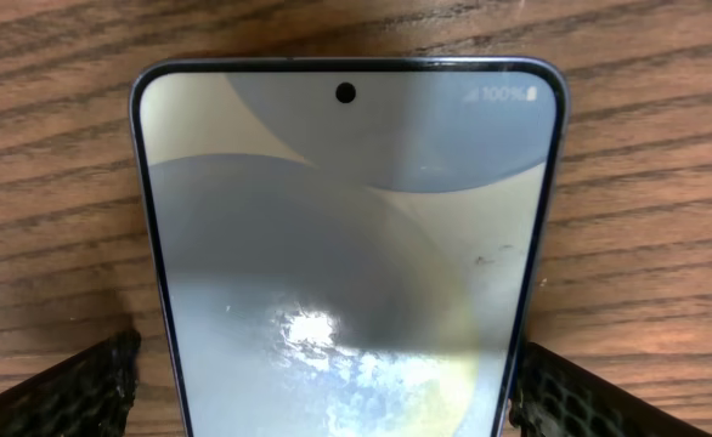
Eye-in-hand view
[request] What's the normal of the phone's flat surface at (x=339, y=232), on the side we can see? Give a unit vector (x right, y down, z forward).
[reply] x=0.07, y=0.35, z=-0.93
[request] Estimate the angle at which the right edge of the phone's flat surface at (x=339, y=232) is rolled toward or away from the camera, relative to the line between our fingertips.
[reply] 0 degrees
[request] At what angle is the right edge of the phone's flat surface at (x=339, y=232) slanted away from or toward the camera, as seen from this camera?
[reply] Away from the camera by 2 degrees
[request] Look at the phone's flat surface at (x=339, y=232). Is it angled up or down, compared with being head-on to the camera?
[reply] Down
